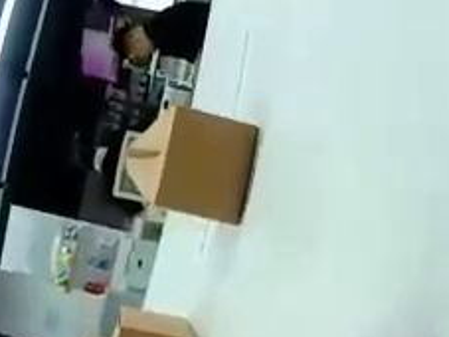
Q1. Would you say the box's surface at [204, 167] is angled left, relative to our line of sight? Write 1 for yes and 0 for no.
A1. 0

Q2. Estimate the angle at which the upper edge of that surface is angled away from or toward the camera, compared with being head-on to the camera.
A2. away from the camera by 3 degrees

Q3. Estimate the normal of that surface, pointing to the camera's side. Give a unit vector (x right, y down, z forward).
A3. (0.24, -0.05, -0.97)

